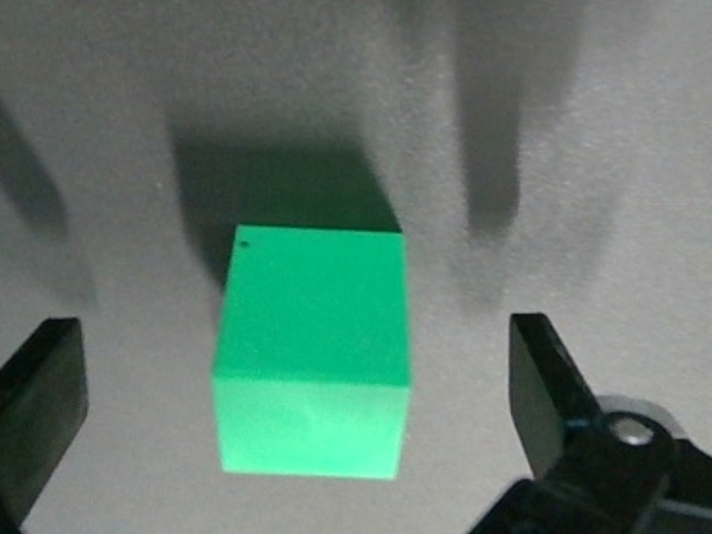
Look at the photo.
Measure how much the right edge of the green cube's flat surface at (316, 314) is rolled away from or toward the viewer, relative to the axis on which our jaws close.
3 degrees away
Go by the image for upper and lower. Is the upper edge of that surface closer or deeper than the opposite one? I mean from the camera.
deeper
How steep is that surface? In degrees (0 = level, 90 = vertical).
86 degrees
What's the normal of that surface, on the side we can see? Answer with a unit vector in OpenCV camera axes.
(0.05, -0.57, -0.82)
